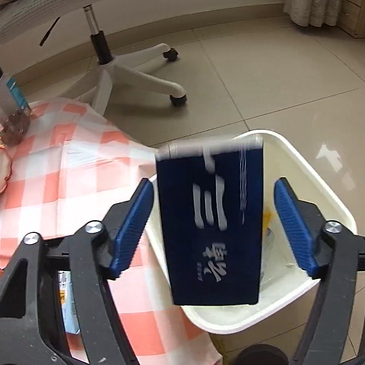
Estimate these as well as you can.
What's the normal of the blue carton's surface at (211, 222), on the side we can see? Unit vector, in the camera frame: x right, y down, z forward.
(-0.18, 0.06, -0.98)

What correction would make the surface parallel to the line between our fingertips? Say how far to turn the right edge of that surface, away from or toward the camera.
Turn it 2° away from the camera.

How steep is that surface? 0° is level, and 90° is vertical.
31°.

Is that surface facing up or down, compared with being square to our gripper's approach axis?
Up.

